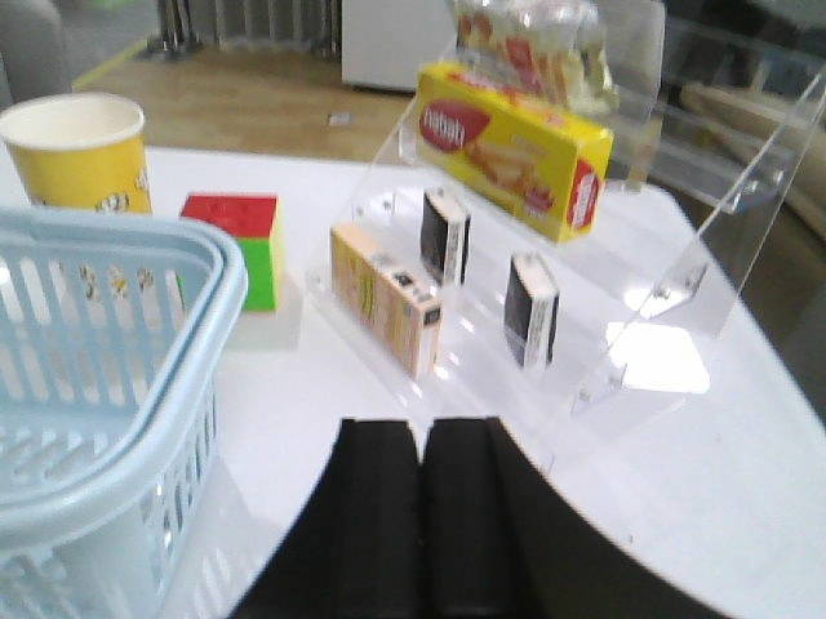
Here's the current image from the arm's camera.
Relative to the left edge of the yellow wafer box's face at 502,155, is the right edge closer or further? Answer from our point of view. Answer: Closer.
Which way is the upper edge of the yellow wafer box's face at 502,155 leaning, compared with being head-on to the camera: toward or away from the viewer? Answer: Toward.
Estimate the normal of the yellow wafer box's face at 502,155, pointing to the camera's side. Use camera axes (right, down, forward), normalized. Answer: (-0.82, 0.33, -0.47)
